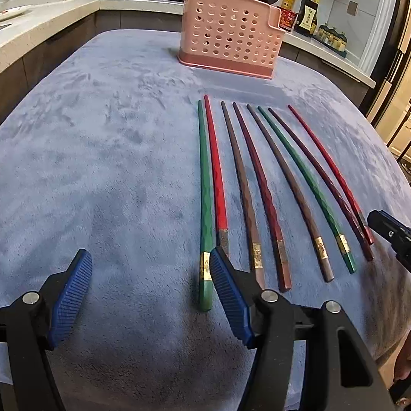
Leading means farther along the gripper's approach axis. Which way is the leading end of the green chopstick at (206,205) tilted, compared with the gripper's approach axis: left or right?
Right
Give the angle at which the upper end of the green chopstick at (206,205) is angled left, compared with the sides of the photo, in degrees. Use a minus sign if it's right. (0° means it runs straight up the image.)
1
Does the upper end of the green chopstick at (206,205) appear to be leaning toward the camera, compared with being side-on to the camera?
No
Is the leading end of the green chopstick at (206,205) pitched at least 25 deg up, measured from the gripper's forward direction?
Yes
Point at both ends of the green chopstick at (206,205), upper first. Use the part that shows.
(200,100) and (204,311)
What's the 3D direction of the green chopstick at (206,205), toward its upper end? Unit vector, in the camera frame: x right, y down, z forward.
[-0.02, -0.81, 0.59]
